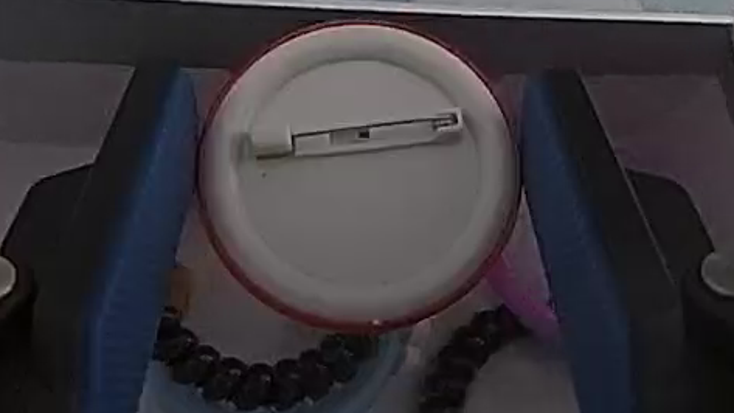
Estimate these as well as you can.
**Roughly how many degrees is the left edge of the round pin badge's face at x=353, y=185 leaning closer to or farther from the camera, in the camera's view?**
closer to the camera by 1 degree

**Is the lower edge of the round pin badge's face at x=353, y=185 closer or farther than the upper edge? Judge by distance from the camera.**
closer

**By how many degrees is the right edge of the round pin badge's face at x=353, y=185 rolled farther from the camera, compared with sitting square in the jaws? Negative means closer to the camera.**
0

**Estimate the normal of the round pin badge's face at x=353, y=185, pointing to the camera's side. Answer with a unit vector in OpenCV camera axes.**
(0.03, -0.17, -0.98)

